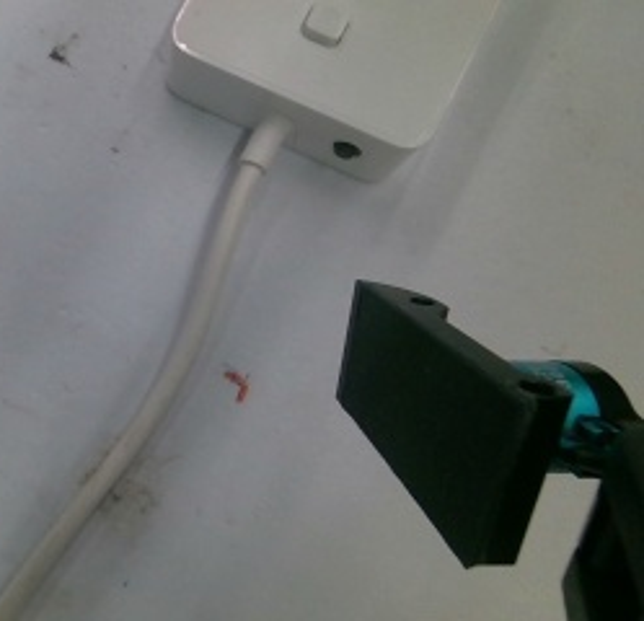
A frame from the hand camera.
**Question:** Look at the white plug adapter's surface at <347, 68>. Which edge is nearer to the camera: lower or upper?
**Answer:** Lower.

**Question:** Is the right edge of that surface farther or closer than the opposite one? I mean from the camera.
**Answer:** Farther.

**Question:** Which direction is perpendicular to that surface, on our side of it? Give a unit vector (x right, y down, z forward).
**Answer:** x=0.28, y=-0.07, z=-0.96

